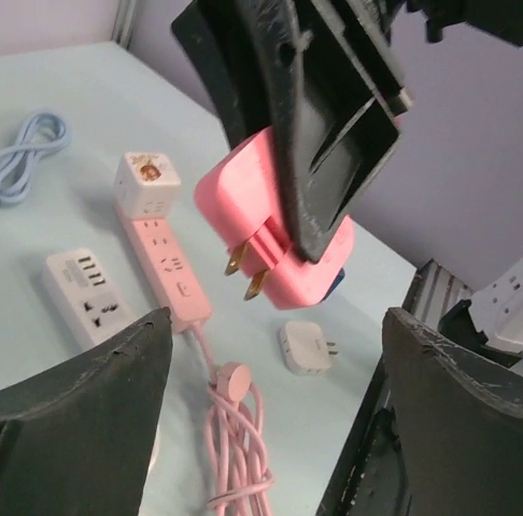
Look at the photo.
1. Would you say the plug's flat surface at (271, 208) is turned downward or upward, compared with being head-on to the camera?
up
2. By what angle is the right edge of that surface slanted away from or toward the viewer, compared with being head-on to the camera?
44 deg away
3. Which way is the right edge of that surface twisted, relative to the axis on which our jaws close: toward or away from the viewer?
away
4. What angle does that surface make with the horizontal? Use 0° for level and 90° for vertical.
29 deg
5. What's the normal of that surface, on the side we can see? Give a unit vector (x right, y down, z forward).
x=0.65, y=-0.22, z=-0.72
